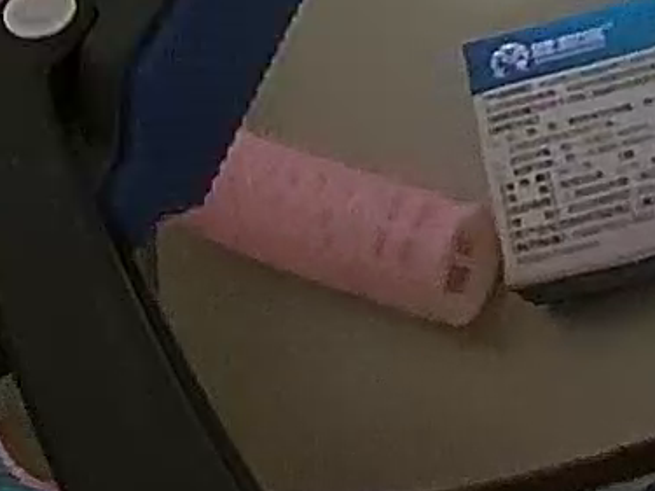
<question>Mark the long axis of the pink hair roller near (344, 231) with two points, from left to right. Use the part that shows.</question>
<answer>(194, 168) and (499, 282)</answer>
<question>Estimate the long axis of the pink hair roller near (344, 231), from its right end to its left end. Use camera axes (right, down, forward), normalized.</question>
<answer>[-0.82, -0.30, 0.49]</answer>
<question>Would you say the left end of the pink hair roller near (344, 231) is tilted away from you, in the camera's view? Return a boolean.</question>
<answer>True</answer>
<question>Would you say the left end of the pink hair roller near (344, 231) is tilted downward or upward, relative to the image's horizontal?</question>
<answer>Upward</answer>
